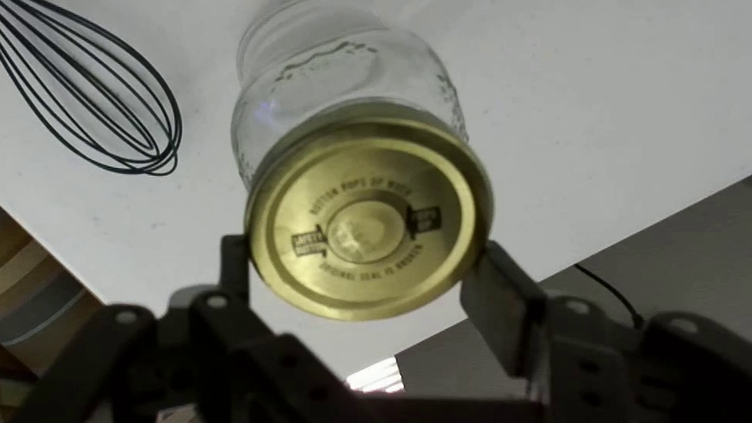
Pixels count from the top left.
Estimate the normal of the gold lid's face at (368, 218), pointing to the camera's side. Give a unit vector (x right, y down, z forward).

[0.13, 0.38, -0.92]

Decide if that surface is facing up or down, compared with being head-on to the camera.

down

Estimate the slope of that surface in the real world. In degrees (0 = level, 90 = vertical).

9°

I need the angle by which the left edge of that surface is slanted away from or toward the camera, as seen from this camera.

toward by 7°

